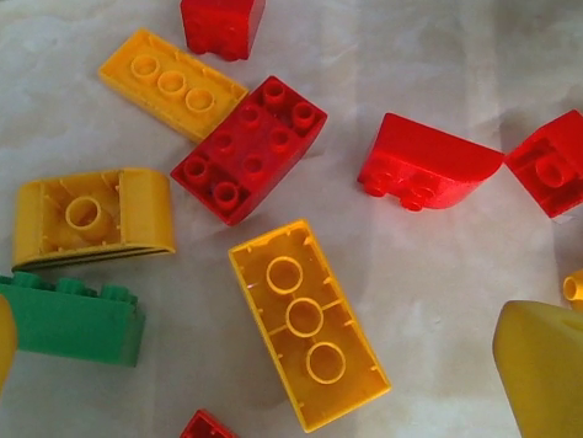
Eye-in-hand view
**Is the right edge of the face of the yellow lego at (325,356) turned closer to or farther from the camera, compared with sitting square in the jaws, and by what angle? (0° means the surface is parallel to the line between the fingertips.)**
2 deg closer to the camera.

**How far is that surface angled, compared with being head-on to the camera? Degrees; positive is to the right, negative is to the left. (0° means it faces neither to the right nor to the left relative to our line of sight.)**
6

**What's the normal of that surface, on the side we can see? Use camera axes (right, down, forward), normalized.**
(0.04, -0.36, -0.93)

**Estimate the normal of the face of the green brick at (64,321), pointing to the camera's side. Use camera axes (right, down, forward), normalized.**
(0.09, -0.24, -0.97)

